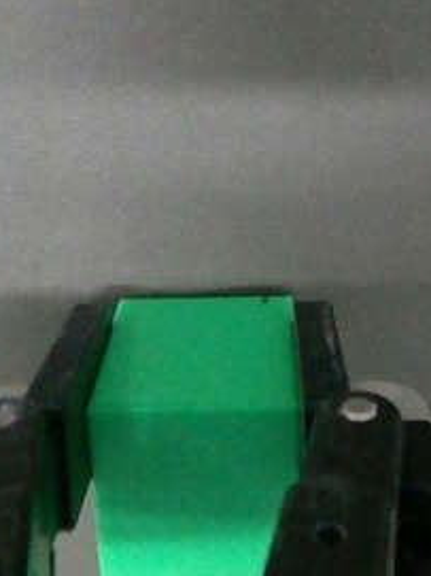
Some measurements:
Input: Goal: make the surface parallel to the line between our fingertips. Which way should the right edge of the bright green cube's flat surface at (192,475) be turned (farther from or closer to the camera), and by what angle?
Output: turn it 2° farther from the camera
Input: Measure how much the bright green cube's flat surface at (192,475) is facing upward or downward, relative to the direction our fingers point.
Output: 5° down
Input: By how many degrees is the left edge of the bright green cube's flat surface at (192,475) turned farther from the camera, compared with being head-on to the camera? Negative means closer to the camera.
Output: 7
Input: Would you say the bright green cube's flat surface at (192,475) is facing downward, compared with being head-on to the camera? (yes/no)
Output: yes
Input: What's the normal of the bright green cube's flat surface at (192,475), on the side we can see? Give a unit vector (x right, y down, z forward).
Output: [-0.08, 0.41, -0.91]
